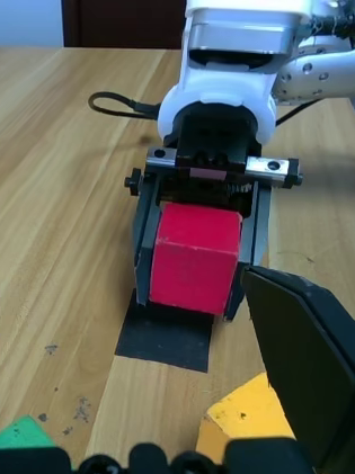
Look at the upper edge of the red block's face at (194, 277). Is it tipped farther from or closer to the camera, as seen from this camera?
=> closer to the camera
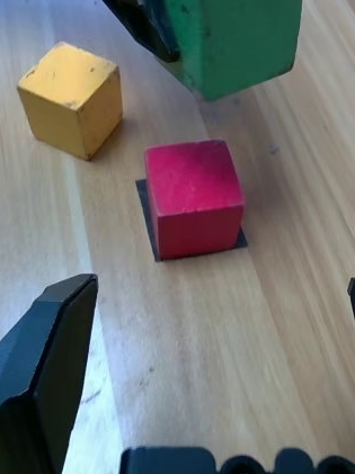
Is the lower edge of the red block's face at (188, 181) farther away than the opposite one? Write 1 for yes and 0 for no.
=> 0
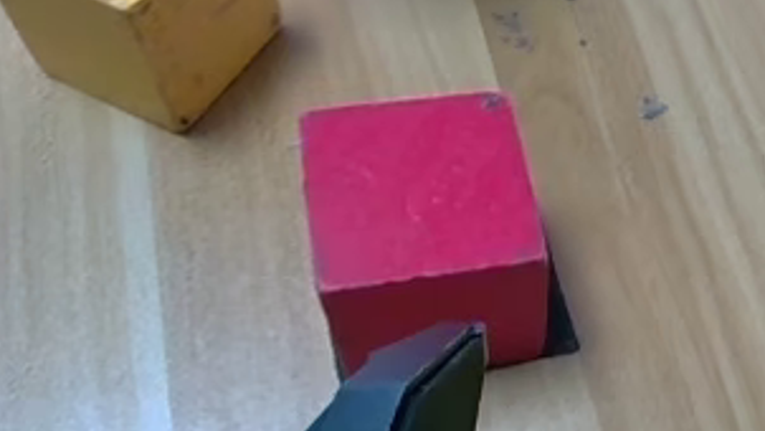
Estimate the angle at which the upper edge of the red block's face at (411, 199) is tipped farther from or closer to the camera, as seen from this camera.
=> farther from the camera by 36 degrees
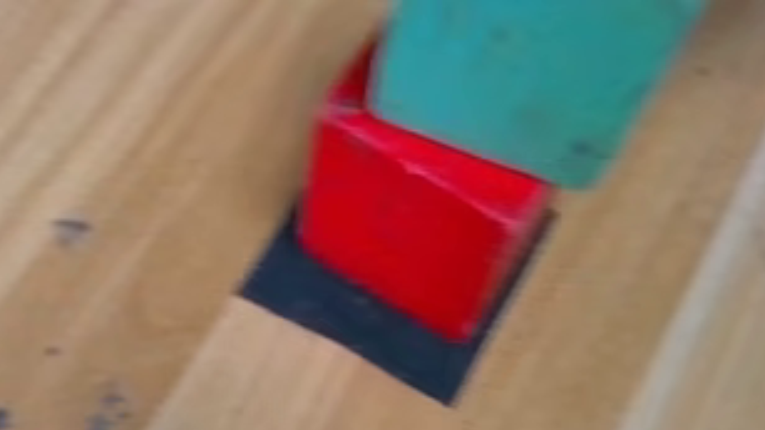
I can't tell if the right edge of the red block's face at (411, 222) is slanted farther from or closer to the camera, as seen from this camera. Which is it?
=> closer to the camera
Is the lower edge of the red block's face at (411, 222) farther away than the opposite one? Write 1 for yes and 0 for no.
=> 1
